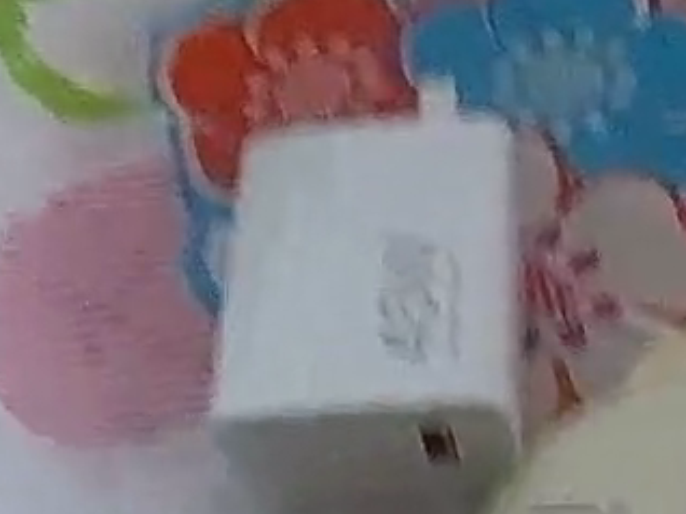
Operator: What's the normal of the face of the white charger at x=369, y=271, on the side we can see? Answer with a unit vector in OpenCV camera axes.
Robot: x=-0.20, y=-0.59, z=-0.79
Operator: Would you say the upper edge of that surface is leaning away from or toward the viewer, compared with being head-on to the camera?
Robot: Away from the viewer.
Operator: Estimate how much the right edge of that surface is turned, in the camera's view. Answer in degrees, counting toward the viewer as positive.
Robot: 13
